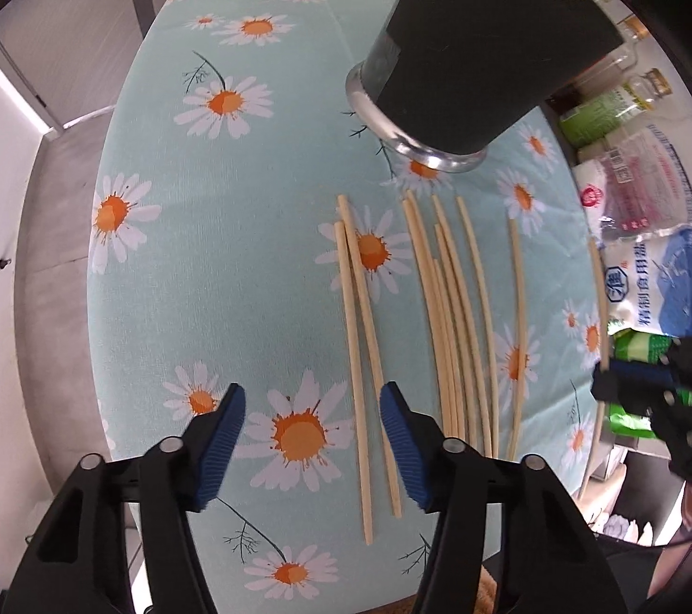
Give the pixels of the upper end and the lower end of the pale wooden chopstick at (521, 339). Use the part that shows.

(511, 218) and (509, 460)

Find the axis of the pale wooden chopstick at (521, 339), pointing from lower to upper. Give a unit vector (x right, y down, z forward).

[0.00, -1.00, 0.10]

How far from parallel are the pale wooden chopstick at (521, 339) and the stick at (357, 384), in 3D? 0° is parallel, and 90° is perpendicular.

7 degrees

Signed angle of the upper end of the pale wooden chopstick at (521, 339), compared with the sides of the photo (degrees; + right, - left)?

0

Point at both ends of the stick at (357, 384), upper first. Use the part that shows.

(338, 221) and (368, 544)

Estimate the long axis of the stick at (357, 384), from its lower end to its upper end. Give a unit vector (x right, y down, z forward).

[-0.11, -0.99, 0.06]

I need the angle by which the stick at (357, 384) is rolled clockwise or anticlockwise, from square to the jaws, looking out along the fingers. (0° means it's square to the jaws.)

7 degrees anticlockwise

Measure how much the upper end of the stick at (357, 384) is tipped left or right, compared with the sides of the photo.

5 degrees left

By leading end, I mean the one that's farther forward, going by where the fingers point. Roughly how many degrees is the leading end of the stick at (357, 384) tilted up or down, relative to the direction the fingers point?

72 degrees up

